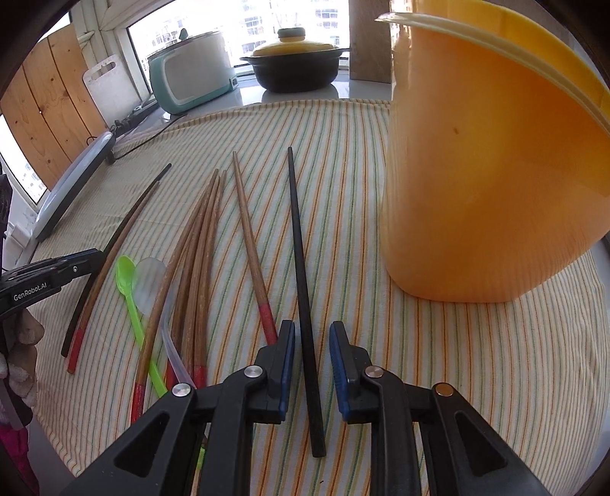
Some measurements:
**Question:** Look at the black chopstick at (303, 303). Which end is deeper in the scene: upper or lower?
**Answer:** upper

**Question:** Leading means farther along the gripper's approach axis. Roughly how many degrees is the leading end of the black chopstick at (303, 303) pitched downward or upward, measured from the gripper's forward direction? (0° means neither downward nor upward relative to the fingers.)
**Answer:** 45 deg up

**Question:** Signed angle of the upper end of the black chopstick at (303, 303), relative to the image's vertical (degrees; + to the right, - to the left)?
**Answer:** -6

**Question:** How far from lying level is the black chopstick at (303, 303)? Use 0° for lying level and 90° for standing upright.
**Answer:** 0 deg

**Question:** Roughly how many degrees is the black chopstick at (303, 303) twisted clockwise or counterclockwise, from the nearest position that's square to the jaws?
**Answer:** 8 deg CCW

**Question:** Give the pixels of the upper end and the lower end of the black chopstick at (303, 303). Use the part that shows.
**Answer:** (289, 147) and (320, 457)

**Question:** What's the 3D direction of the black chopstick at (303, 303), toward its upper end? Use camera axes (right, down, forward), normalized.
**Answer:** (-0.09, -0.83, 0.55)

